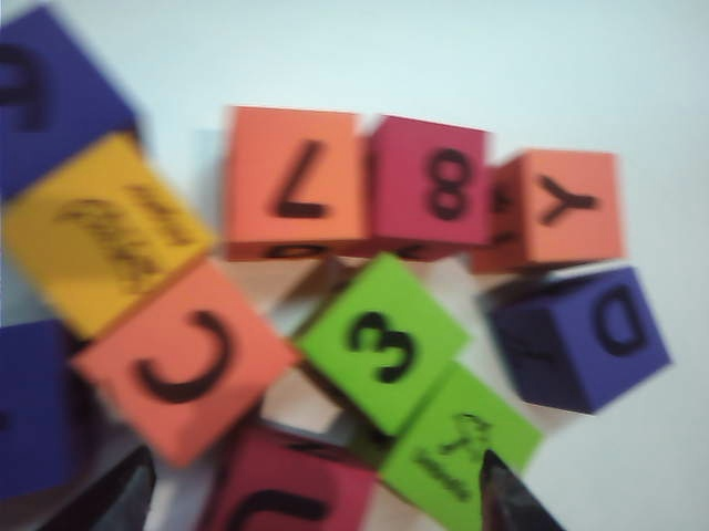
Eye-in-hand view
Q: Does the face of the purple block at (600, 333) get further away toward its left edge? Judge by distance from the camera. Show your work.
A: Normal (right, down, forward): [0.28, -0.14, -0.95]
Result: Nope.
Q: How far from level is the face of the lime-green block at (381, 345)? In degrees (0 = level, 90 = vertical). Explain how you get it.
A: Normal (right, down, forward): [0.30, -0.13, -0.94]
Up: [0.29, -0.13, -0.95]
Result: 1°.
